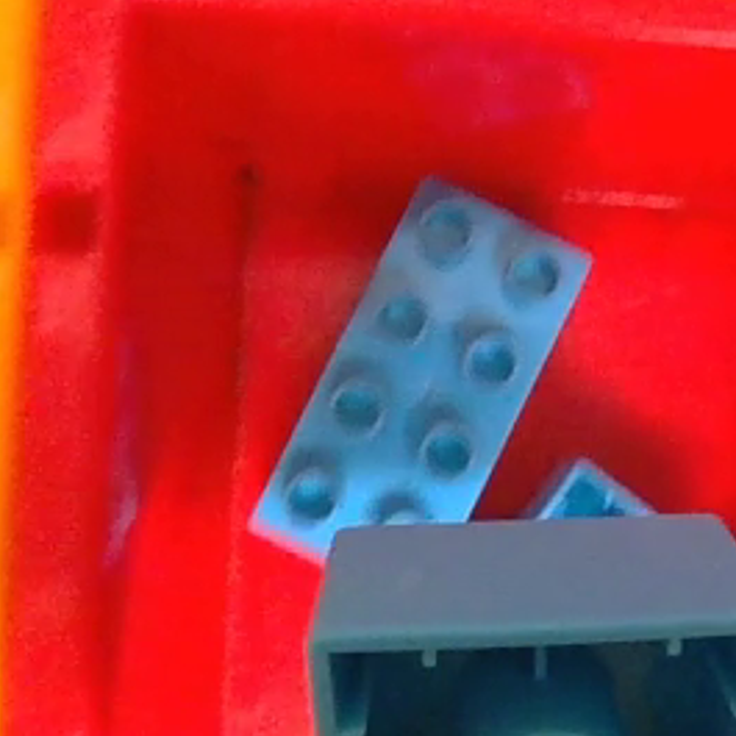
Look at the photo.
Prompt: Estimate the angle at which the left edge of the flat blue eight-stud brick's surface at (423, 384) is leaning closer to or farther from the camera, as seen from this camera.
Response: closer by 2°

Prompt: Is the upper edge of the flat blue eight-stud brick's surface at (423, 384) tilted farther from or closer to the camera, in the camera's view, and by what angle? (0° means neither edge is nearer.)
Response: farther by 2°

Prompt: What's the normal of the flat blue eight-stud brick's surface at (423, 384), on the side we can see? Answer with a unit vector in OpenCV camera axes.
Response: [-0.01, -0.06, -1.00]

